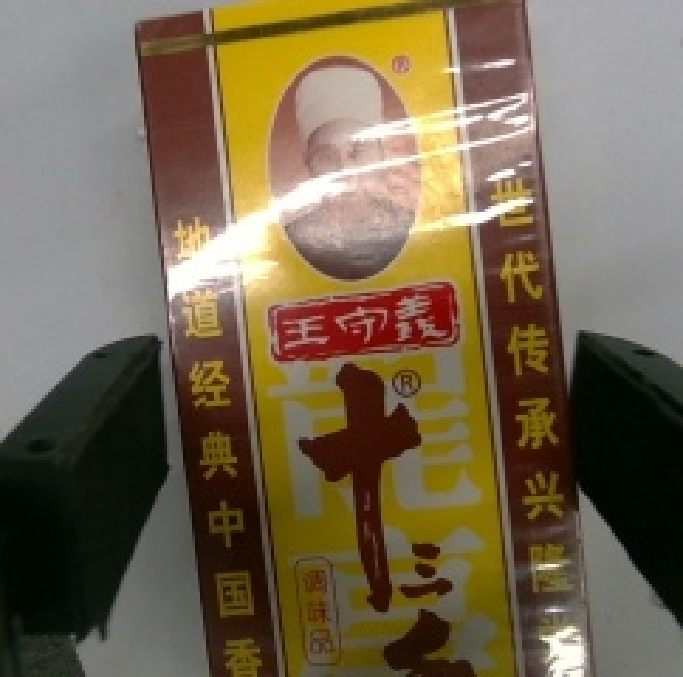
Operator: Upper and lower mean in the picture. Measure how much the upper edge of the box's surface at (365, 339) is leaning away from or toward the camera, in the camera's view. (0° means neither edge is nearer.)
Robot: Toward by 1°
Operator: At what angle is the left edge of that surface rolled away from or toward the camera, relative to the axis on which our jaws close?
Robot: Away by 4°
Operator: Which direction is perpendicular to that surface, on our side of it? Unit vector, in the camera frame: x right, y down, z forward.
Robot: [-0.01, 0.02, -1.00]
